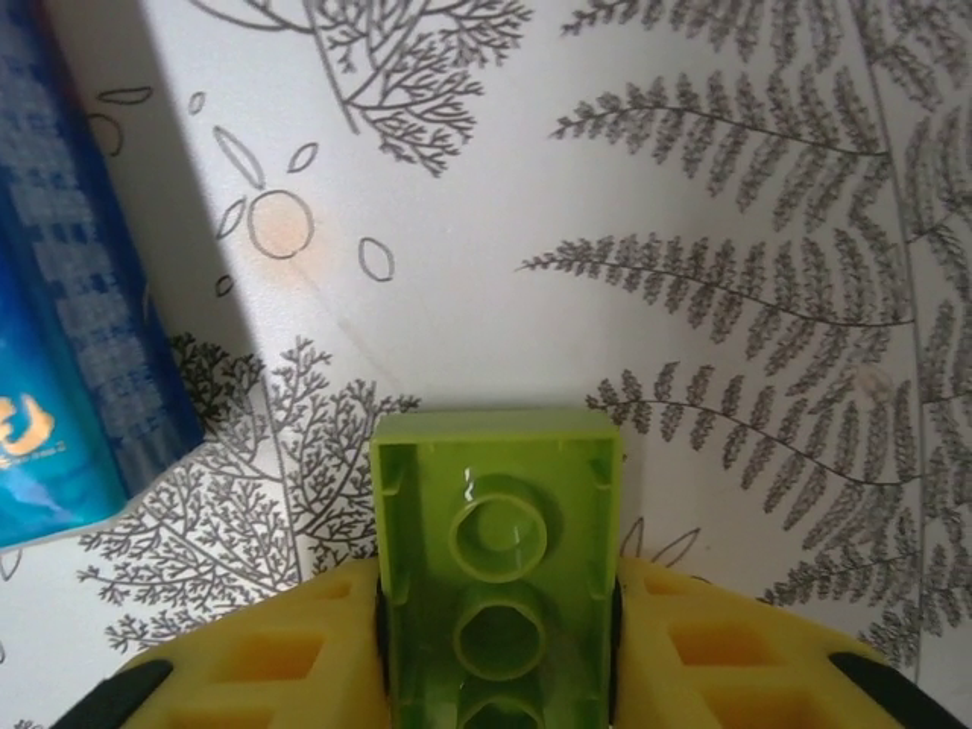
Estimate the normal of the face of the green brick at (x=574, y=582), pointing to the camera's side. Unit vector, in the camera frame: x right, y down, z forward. x=-0.01, y=0.21, z=-0.98
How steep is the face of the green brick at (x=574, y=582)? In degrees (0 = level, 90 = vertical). 2°
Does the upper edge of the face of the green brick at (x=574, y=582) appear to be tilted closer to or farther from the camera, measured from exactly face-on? closer
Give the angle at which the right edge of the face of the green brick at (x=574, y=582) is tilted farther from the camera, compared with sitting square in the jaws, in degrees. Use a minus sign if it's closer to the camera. -1
